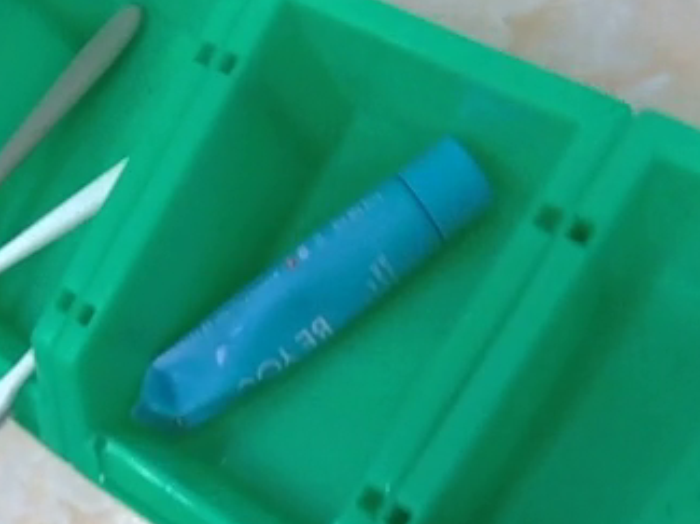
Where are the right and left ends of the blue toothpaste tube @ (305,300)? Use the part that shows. (479,167) and (141,424)
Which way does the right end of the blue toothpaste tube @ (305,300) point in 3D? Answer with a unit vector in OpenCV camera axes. x=0.80, y=-0.59, z=-0.02
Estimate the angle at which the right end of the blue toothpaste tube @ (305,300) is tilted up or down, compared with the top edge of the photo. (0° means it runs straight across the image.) up by 37°
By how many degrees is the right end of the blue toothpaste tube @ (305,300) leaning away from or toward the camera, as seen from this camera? toward by 5°
